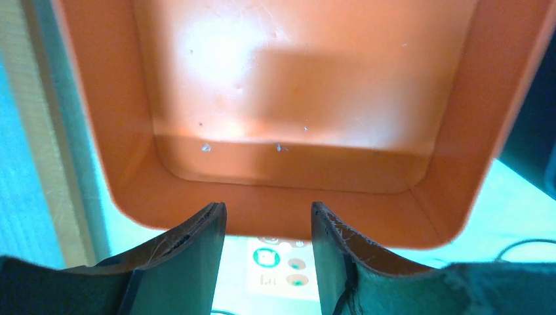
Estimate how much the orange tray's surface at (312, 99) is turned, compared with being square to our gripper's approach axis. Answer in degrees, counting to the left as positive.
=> 5
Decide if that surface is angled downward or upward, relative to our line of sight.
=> down
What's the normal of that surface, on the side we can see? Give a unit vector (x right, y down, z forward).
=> x=-0.09, y=0.43, z=-0.90
